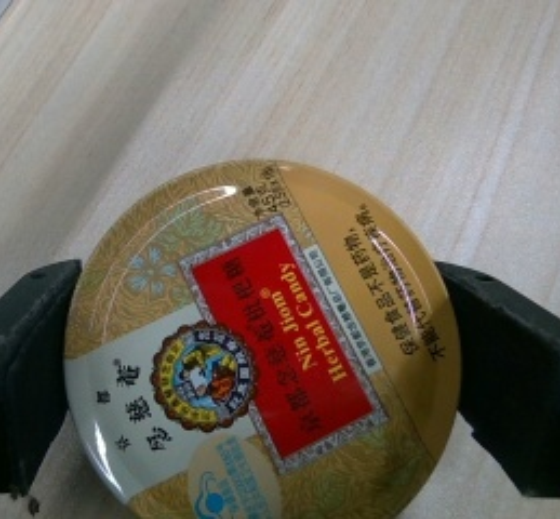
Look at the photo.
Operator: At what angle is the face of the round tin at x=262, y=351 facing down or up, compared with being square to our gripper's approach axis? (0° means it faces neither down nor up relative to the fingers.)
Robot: 29° up.
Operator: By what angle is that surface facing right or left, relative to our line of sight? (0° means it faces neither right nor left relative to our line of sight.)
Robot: 8° right.
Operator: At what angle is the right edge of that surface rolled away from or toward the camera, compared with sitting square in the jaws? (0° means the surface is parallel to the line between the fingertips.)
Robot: 1° away.
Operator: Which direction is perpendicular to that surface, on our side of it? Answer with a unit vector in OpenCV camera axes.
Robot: x=0.17, y=-0.19, z=-0.97
